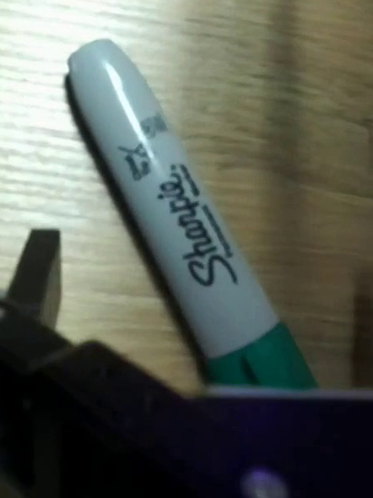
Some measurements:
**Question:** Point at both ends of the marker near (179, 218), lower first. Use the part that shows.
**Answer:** (277, 404) and (88, 43)

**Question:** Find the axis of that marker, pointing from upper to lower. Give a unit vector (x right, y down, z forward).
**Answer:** [0.46, 0.89, 0.01]

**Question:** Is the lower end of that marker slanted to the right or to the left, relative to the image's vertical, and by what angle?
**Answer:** right by 28 degrees

